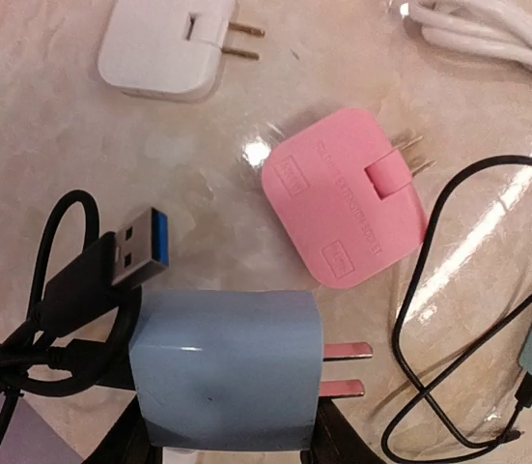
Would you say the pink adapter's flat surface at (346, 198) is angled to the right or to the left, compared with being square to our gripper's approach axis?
To the left

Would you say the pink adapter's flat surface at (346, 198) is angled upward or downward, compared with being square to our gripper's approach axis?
Upward

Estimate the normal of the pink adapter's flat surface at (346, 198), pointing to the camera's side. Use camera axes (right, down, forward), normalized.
[-0.05, 0.10, -0.99]

